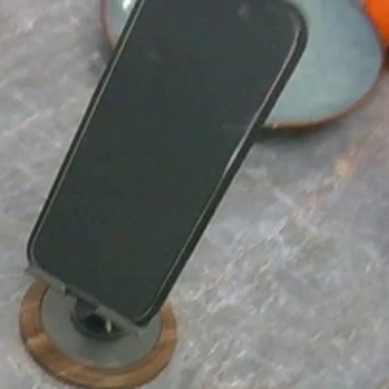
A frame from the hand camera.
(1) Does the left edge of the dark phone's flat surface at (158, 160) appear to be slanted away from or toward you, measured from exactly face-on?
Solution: away
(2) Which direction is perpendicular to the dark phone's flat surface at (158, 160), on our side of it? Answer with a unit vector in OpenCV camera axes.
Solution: [-0.16, -0.03, -0.99]
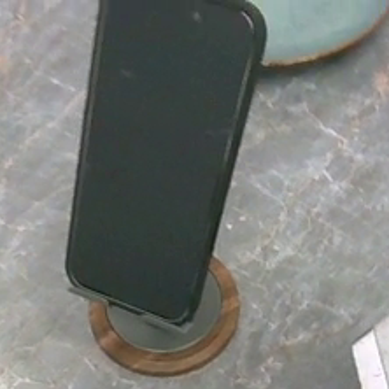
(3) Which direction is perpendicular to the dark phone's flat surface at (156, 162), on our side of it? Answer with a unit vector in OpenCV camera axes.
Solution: [-0.32, 0.19, -0.93]
